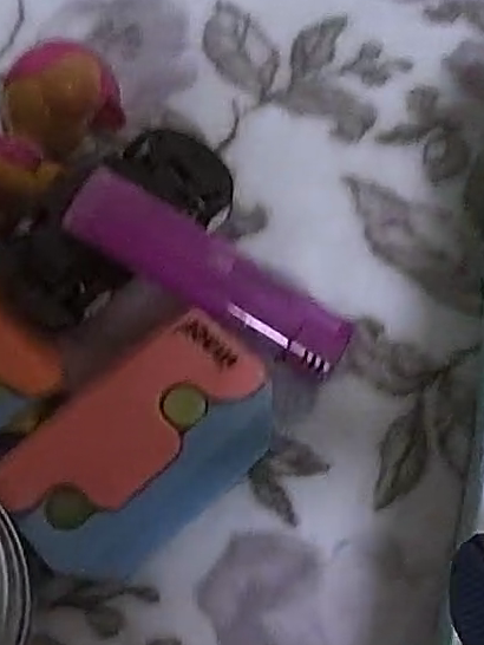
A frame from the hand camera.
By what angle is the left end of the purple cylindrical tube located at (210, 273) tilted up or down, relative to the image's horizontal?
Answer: 31° up
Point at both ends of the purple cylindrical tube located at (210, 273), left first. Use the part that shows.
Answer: (76, 193) and (342, 355)
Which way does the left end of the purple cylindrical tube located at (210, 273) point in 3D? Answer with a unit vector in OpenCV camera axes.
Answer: [-0.85, -0.52, -0.12]
